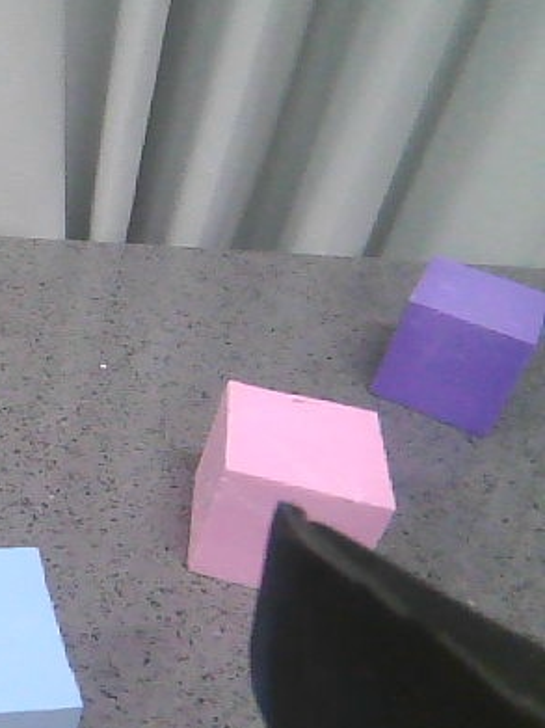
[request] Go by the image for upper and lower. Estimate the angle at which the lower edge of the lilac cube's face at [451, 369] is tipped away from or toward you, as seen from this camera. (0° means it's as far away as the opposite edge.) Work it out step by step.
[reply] Normal (right, down, forward): (-0.32, 0.46, -0.83)
Result: 28 deg away from me
